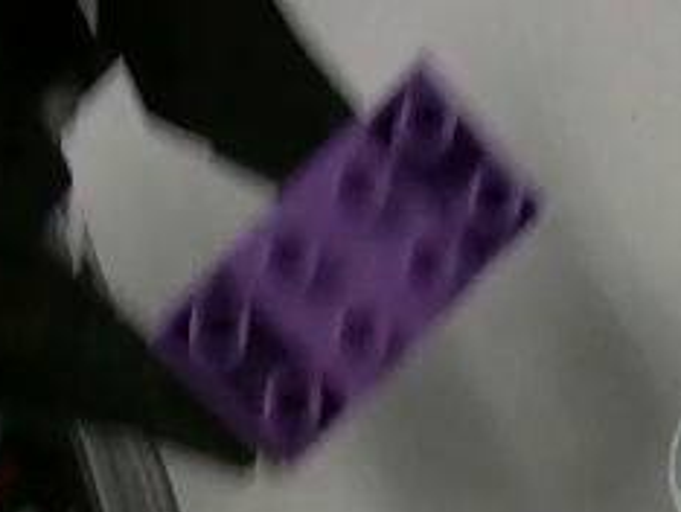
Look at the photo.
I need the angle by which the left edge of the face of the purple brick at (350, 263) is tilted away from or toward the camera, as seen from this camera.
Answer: toward by 13°
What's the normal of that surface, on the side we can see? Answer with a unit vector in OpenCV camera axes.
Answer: (0.21, -0.14, -0.97)
